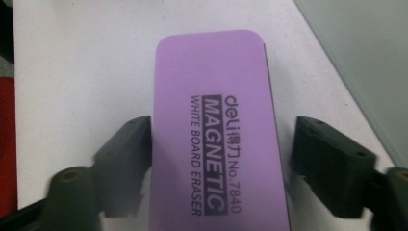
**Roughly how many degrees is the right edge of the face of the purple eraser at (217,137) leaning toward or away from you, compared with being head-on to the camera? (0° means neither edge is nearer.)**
2° toward

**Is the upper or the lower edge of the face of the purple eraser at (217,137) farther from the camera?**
upper

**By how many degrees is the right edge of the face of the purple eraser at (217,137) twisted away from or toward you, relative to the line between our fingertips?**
7° toward

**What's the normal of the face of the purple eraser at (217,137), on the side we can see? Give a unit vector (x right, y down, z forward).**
(-0.10, -0.28, -0.95)

